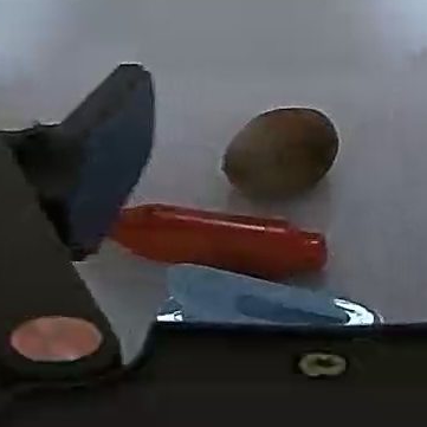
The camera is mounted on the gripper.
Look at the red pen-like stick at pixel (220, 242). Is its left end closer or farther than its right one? farther
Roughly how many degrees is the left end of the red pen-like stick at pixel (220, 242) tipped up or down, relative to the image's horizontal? up by 7 degrees
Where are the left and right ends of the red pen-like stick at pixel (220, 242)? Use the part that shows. (114, 227) and (327, 254)
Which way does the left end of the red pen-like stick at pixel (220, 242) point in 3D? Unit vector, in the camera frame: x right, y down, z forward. (-0.97, -0.12, 0.20)
